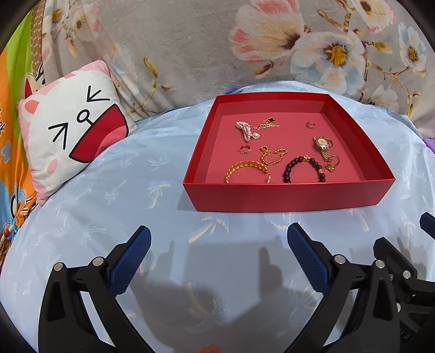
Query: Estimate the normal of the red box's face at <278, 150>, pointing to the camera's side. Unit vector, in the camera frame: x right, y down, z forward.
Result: x=-0.18, y=-0.67, z=-0.72
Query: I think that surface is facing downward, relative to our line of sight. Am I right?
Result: No
